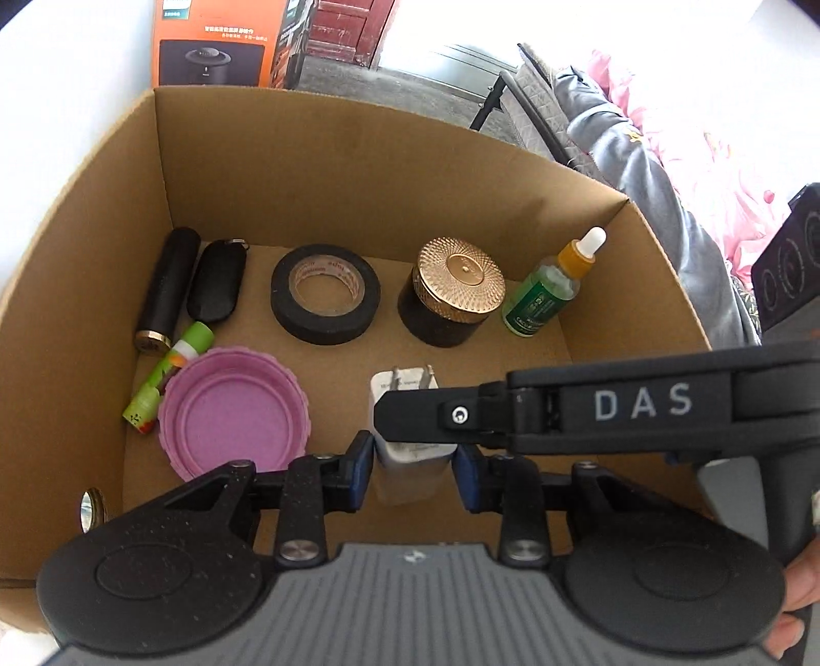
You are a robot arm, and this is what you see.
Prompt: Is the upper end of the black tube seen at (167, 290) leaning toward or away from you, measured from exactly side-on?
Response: Away.

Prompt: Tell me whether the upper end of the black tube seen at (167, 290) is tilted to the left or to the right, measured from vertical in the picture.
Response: Right.

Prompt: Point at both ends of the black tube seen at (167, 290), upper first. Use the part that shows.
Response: (190, 228) and (149, 354)

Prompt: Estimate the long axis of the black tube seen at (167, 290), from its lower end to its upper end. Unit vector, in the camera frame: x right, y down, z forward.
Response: (-0.07, -0.85, 0.51)

